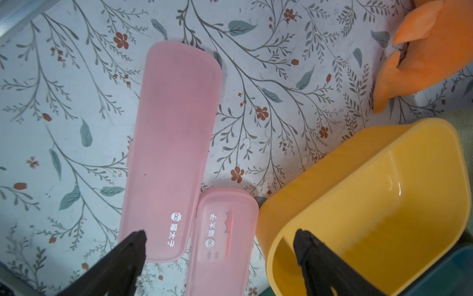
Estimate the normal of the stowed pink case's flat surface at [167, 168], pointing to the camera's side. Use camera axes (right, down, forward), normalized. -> [0.23, 0.14, -0.96]
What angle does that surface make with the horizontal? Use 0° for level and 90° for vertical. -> 0°
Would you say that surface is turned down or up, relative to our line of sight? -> down
